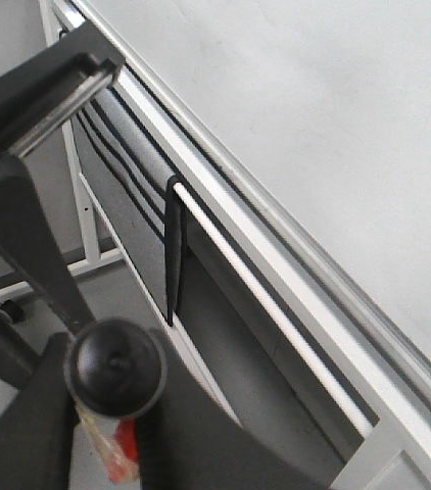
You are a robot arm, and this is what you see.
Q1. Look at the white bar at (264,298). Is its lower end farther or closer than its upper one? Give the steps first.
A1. Ends: lower (370,434); upper (175,184)
Axis, upper to lower (right, down, forward): [0.50, 0.67, -0.55]
Result: Closer.

